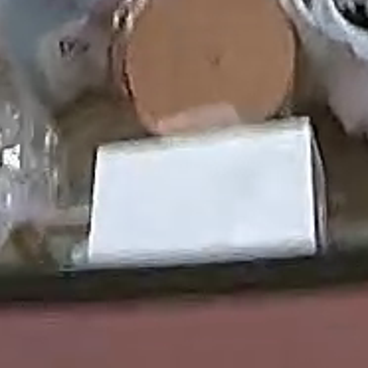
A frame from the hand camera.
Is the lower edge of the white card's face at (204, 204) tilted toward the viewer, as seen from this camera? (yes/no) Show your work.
Normal (right, down, forward): x=-0.20, y=-0.53, z=-0.82
Result: yes
